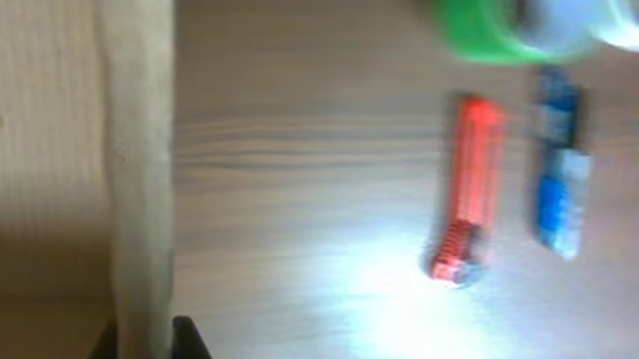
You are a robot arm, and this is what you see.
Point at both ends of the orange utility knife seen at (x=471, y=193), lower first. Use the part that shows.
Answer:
(x=457, y=287) and (x=485, y=98)
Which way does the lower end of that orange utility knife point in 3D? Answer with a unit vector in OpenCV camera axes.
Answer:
x=-0.10, y=0.98, z=0.16
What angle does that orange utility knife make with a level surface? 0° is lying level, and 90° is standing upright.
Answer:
0°
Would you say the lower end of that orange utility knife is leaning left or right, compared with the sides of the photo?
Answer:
left
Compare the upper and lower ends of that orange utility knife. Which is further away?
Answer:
the lower end
